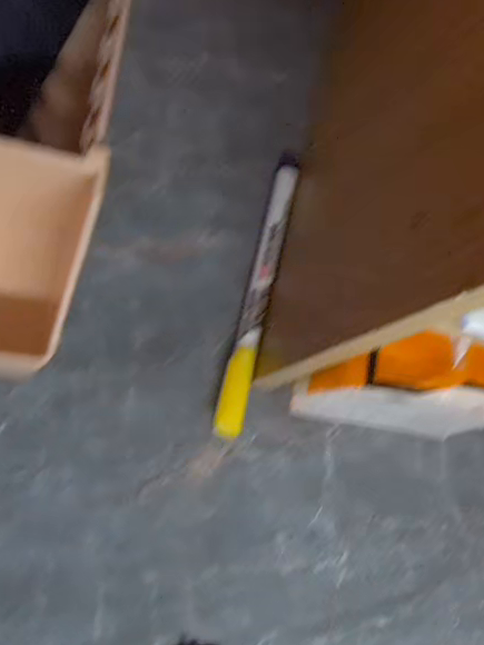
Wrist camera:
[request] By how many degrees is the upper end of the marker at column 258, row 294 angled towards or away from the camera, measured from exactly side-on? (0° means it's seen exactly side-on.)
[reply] away by 18°
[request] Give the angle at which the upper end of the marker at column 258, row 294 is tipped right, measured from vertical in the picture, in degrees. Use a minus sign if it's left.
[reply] 13
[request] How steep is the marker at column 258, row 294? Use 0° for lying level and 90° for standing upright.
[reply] 2°
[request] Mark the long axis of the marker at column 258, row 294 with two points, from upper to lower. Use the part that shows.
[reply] column 291, row 156 and column 224, row 438
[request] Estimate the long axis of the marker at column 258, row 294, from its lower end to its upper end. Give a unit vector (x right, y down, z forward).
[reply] x=0.21, y=-0.94, z=0.26
